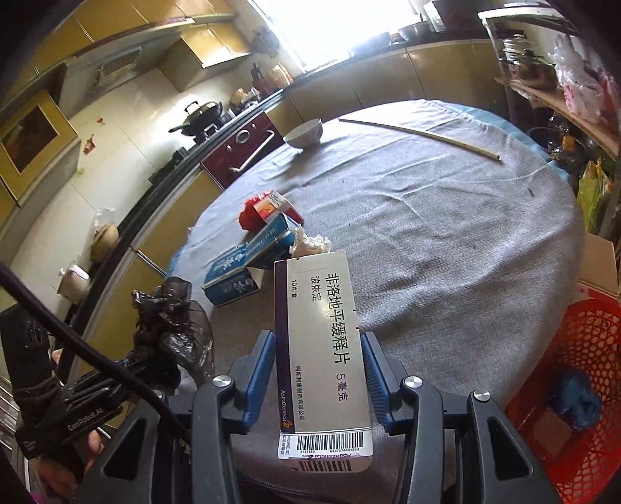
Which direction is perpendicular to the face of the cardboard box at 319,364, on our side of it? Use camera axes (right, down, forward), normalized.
[-0.21, -0.60, -0.77]
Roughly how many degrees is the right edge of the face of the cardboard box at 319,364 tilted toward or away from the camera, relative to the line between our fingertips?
11 degrees toward the camera
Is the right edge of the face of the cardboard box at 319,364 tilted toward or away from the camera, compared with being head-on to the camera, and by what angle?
10 degrees toward the camera
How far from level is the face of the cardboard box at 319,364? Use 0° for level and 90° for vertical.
19 degrees
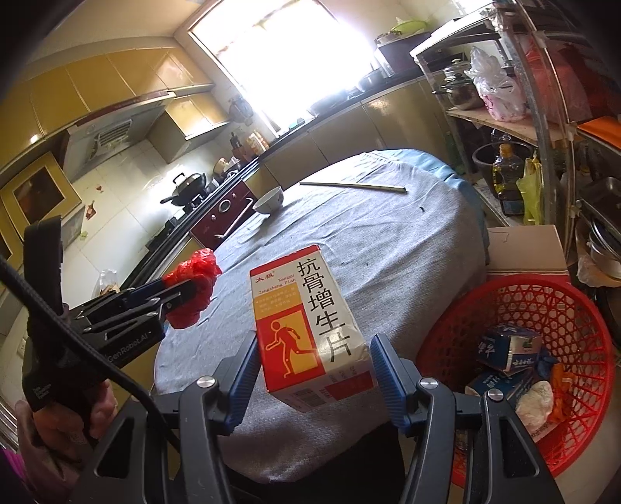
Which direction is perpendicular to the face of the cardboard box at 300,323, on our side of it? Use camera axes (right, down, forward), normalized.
[-0.26, -0.72, -0.64]
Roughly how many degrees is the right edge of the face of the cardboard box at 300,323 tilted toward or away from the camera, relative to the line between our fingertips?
15 degrees toward the camera
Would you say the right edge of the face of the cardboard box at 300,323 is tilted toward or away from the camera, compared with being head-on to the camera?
toward the camera
